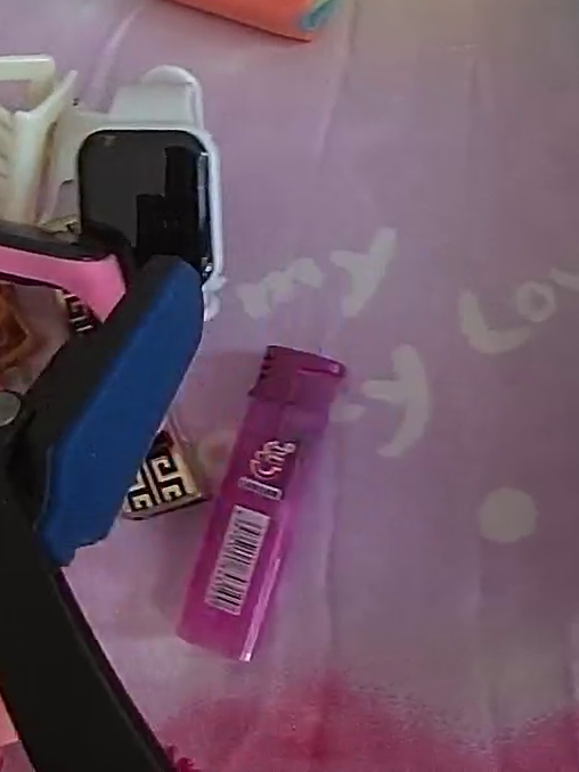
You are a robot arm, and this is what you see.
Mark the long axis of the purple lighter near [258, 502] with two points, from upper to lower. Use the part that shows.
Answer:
[304, 350] and [216, 652]
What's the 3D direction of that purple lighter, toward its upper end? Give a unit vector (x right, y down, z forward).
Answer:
(0.30, -0.94, 0.13)
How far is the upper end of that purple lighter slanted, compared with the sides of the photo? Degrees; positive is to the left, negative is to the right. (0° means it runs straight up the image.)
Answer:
-16
